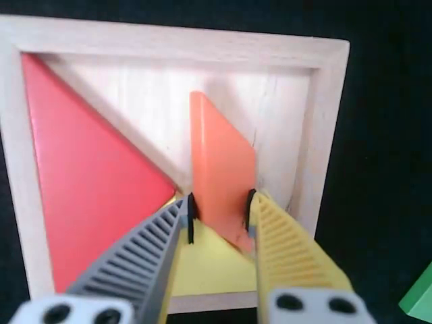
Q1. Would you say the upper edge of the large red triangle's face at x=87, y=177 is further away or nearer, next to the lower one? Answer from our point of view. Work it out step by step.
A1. Normal (right, down, forward): [0.17, 0.33, -0.93]
Result: nearer

